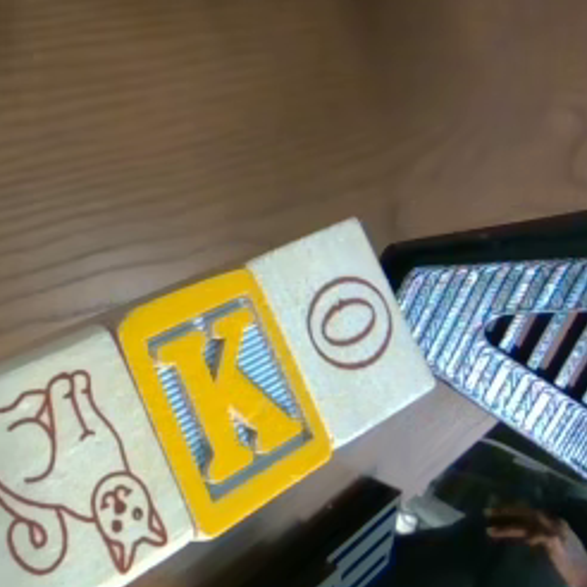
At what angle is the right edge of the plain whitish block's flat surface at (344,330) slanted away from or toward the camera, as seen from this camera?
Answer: 48 degrees away
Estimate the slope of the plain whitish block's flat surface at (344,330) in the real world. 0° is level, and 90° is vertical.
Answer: 34 degrees
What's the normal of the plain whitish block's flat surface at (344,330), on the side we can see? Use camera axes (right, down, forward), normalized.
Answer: (0.69, -0.19, -0.70)
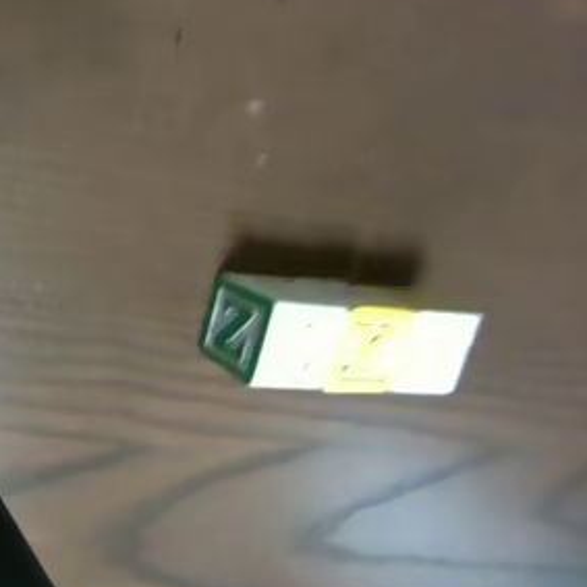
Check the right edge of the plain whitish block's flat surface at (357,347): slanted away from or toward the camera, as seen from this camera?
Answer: away
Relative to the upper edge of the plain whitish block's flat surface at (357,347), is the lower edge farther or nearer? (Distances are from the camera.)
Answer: farther
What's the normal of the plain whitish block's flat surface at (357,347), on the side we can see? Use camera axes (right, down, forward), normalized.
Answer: (0.66, 0.31, -0.68)
